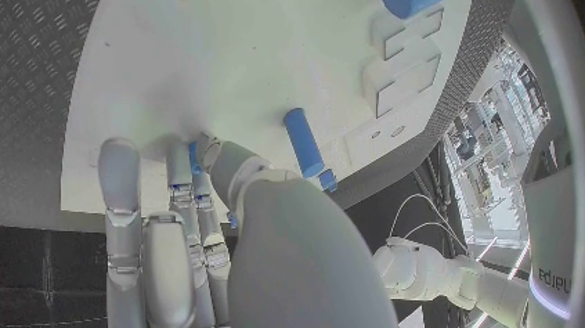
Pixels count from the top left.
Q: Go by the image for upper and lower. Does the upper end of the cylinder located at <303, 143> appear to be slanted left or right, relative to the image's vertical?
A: Left
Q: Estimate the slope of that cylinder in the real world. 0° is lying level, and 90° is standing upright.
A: 88°
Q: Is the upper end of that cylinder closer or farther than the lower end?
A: Farther
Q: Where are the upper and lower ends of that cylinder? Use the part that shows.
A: <290, 110> and <316, 175>
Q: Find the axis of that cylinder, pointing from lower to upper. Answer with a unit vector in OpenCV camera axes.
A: x=-0.35, y=-0.83, z=0.43
